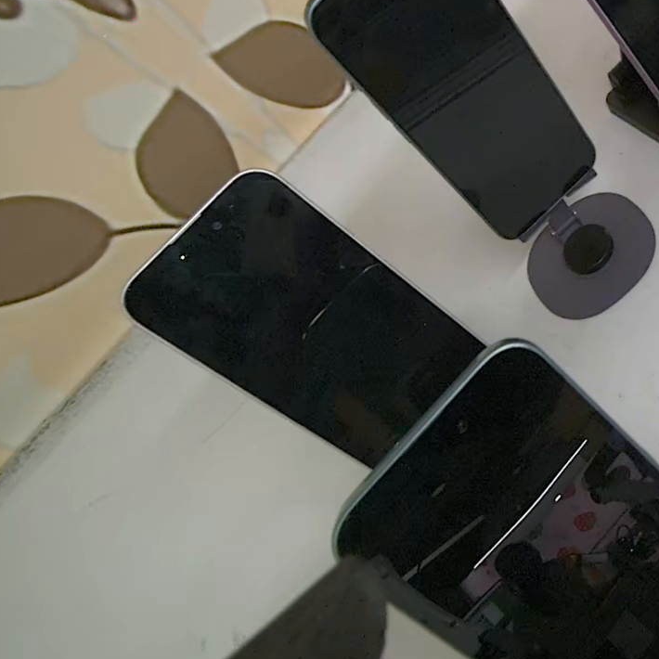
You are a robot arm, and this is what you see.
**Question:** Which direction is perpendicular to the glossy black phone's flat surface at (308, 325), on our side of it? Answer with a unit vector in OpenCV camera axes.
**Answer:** (0.07, 0.16, -0.98)

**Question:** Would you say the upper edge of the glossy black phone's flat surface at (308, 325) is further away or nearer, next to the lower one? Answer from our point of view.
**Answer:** nearer

